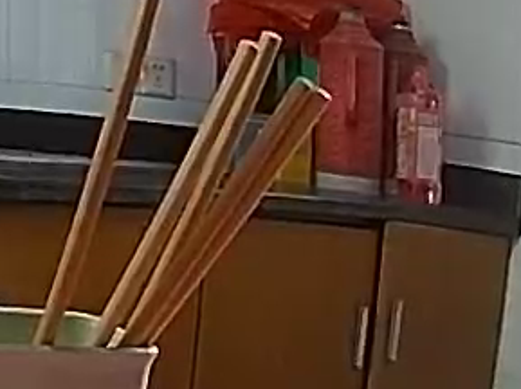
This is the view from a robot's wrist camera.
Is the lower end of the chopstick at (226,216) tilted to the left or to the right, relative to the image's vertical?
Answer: to the left
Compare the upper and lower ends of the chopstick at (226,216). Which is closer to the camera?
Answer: the upper end
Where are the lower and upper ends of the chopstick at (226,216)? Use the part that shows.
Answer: (132,345) and (316,85)
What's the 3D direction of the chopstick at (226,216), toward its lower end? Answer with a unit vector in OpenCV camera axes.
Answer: [-0.60, 0.79, 0.15]
